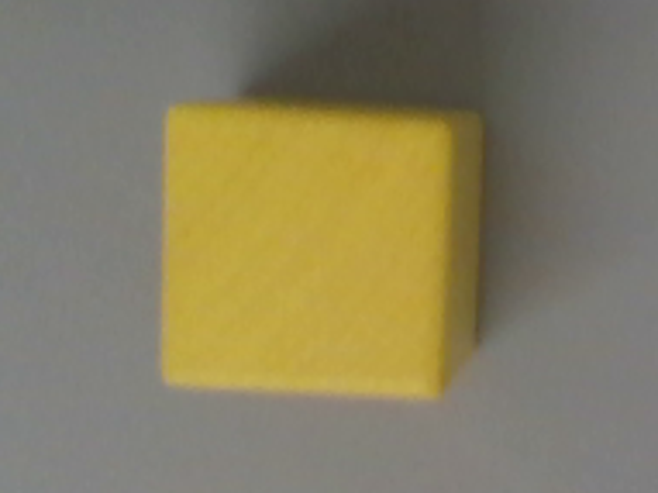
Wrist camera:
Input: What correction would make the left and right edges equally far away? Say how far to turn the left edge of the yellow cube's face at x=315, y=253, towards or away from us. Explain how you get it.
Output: Normal (right, down, forward): [-0.18, 0.06, -0.98]
Result: turn it towards us by 11 degrees
